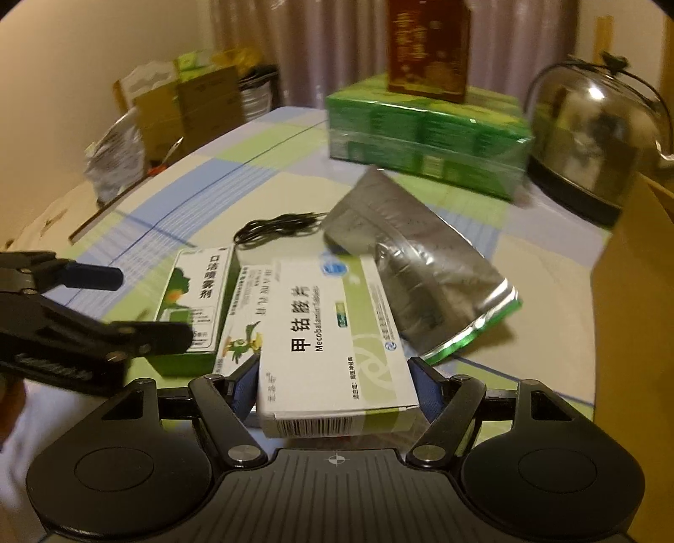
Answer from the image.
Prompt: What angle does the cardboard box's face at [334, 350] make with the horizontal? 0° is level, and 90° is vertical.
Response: 4°.

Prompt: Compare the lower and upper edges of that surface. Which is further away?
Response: The upper edge.

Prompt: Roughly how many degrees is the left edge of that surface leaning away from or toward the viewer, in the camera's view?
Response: 2° toward the viewer.

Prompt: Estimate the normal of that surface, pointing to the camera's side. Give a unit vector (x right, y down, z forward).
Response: (0.04, -0.71, -0.70)

